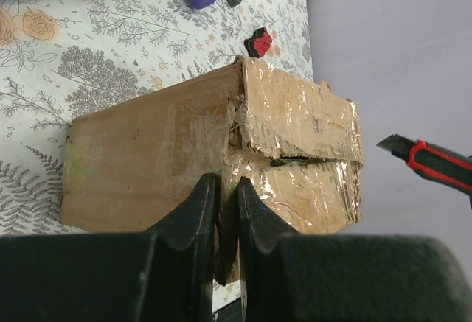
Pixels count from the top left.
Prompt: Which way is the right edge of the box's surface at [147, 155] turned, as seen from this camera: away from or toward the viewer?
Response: Toward.

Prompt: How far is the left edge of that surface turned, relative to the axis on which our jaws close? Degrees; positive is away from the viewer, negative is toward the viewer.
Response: 41

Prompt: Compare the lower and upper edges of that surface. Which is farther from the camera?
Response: Upper.

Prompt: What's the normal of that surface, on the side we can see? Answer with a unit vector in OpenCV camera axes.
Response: (-0.65, -0.13, -0.75)

